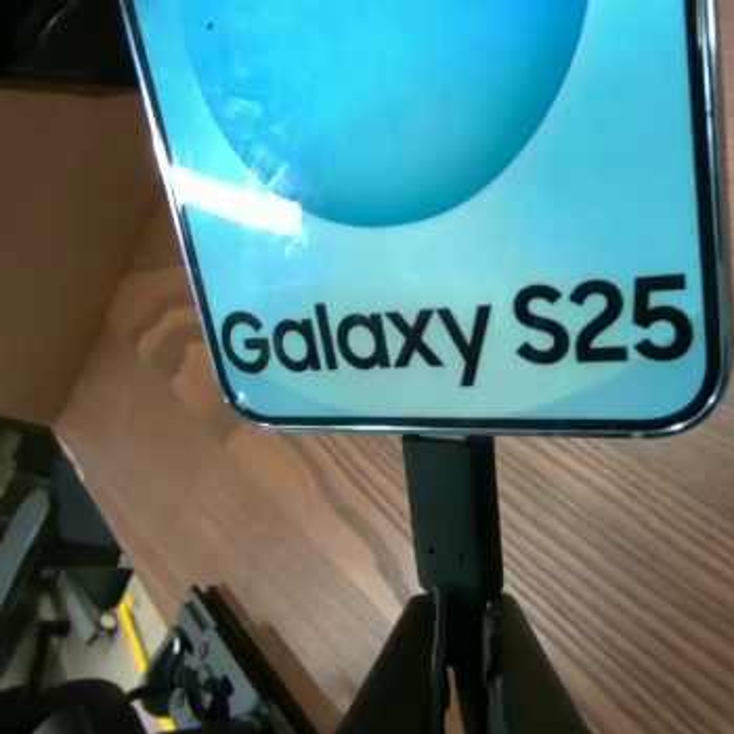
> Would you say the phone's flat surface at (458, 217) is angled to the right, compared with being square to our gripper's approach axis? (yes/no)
no
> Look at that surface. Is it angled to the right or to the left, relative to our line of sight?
left
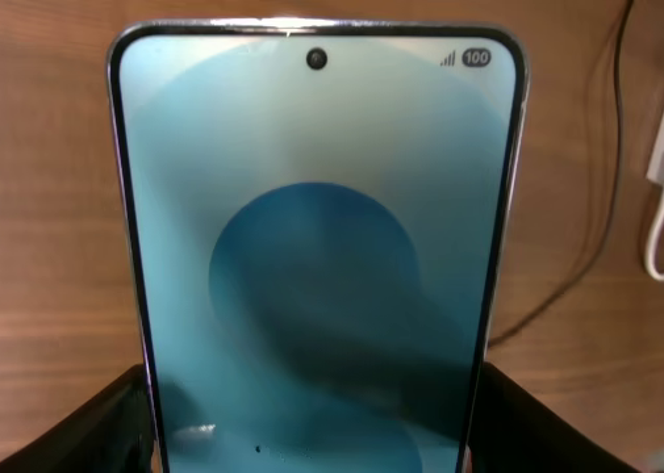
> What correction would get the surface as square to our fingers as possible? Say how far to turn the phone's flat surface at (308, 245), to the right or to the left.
turn it left by 2 degrees
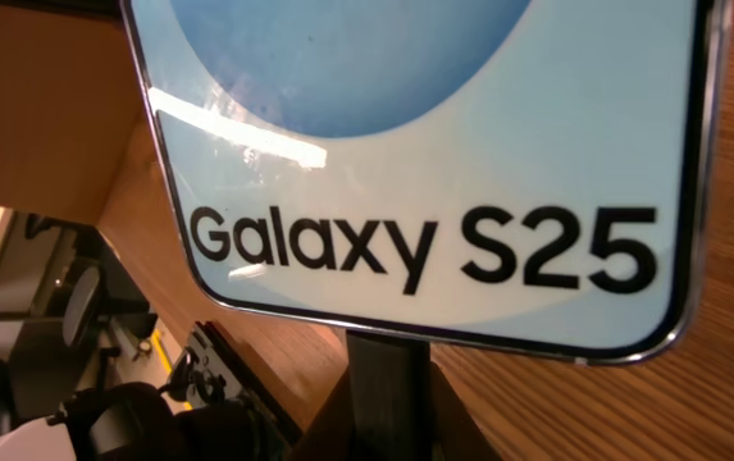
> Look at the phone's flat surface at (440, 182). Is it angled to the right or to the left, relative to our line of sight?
left
